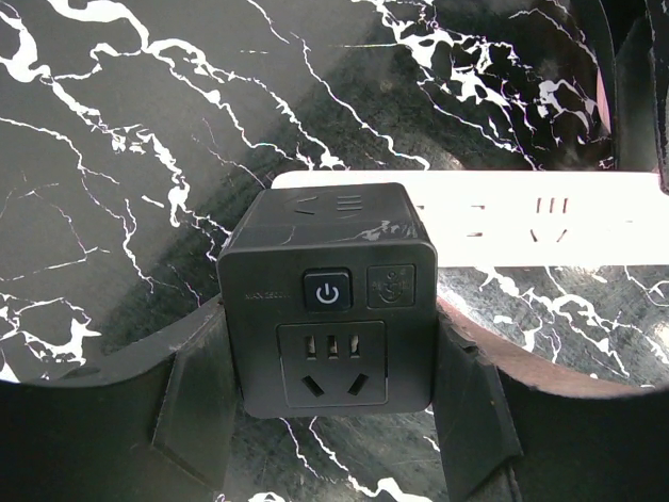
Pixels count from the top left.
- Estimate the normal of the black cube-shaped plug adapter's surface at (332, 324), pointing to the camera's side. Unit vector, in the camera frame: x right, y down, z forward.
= [-0.02, 0.30, -0.95]
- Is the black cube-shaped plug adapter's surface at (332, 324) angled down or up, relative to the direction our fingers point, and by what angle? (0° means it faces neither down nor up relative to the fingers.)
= Up by 32 degrees
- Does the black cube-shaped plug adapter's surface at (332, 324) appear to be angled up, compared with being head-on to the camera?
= No
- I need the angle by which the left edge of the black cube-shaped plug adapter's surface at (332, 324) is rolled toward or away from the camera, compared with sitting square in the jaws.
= 0 degrees
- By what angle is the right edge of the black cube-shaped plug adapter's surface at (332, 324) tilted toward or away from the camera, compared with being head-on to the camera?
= Toward by 2 degrees
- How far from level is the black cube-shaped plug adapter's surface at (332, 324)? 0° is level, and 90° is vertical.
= 24 degrees
